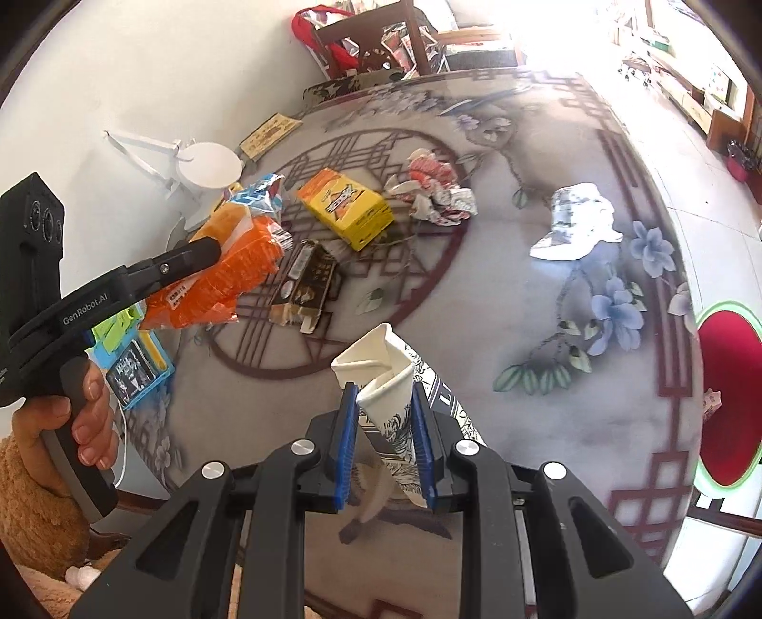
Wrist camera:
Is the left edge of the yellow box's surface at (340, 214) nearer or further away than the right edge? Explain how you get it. Normal (right, down, forward): [-0.39, -0.44, -0.81]
Result: further away
